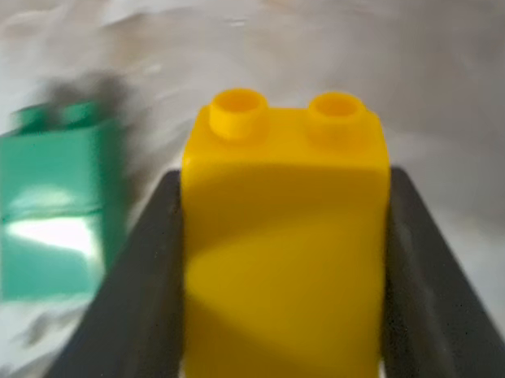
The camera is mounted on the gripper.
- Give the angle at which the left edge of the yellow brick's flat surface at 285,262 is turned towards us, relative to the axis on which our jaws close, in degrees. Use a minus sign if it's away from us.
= 0
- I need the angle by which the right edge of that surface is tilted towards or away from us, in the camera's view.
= 0°.
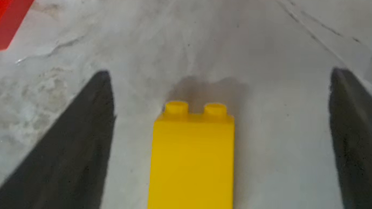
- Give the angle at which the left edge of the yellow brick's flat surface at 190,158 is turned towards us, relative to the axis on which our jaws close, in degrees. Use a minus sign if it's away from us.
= -2
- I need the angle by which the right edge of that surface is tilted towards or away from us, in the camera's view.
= 6° towards us.
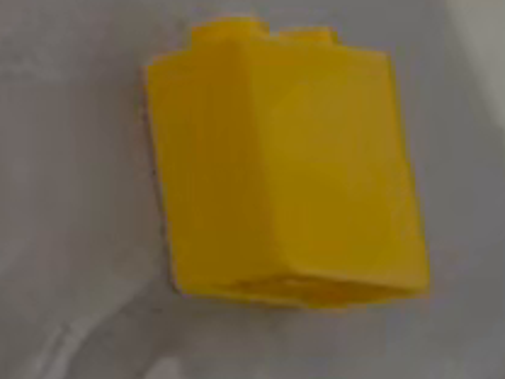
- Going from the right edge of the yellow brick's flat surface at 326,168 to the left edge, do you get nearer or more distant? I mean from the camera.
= Nearer.
